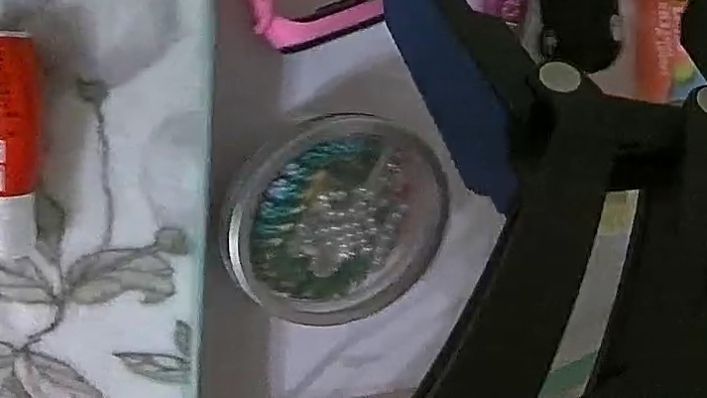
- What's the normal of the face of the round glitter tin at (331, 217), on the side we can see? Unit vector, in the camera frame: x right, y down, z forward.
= x=0.53, y=0.27, z=-0.80
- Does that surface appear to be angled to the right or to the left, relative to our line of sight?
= right
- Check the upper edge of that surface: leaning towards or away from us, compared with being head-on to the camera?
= towards
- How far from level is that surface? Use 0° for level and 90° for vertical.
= 11 deg
